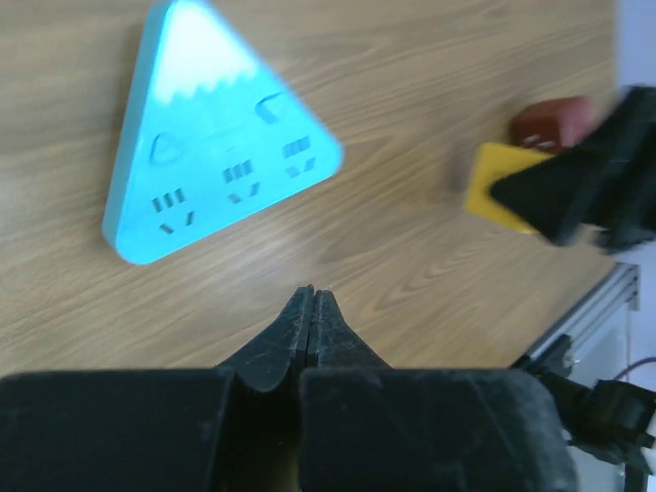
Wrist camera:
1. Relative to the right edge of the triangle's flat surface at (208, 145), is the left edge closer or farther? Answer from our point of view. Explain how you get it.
Normal (right, down, forward): [0.62, 0.31, -0.72]
Result: Closer
